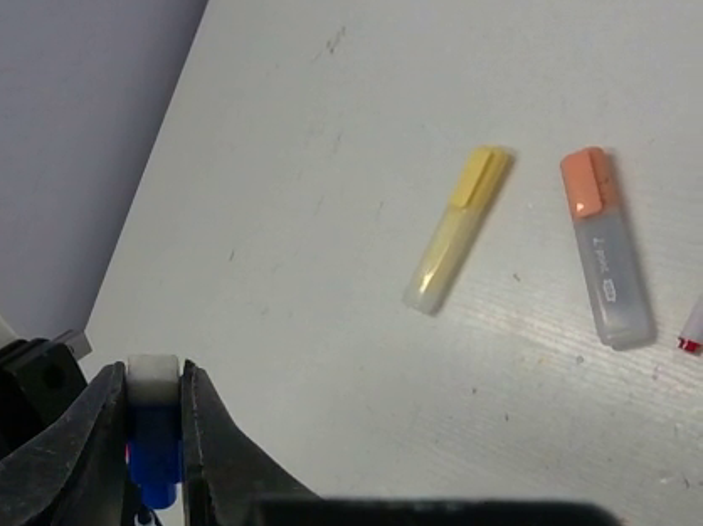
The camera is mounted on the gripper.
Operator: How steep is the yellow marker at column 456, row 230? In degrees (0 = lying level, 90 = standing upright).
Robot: 5°
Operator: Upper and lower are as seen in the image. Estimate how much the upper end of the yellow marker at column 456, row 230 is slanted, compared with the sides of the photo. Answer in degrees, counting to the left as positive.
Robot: -26
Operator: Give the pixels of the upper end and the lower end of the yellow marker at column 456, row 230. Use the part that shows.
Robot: column 497, row 147 and column 417, row 309
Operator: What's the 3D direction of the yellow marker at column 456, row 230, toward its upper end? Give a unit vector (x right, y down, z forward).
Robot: x=0.40, y=-0.91, z=-0.09
